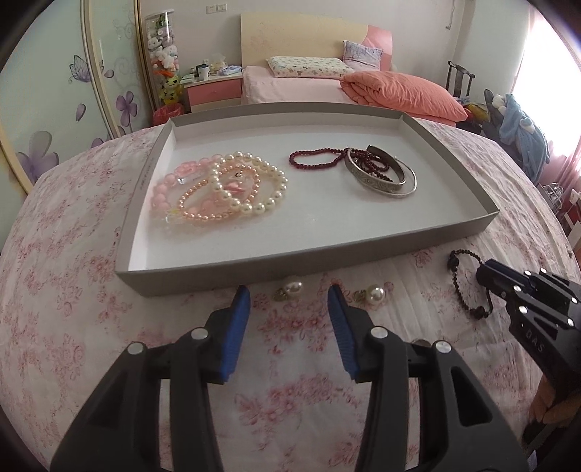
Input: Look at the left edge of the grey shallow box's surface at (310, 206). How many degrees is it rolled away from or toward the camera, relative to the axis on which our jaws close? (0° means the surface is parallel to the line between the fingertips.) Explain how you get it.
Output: Normal (right, down, forward): [0.06, -0.57, -0.82]
Line between the fingertips: [1.00, 0.01, 0.02]
Result: toward the camera by 2 degrees
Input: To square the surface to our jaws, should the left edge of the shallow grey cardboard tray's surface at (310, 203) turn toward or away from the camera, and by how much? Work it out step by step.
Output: Normal (right, down, forward): [0.06, -0.57, -0.82]
Line between the fingertips: [1.00, 0.01, 0.02]
Result: turn it away from the camera by 2 degrees
